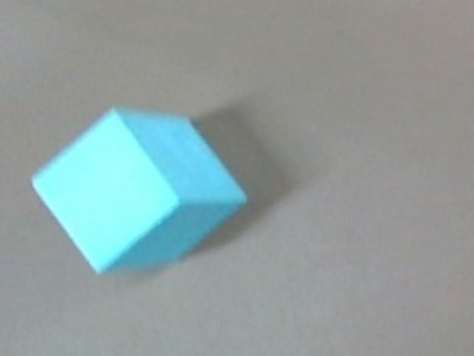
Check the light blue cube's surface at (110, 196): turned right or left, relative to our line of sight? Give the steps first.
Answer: Normal (right, down, forward): x=-0.54, y=-0.02, z=-0.84
Result: left
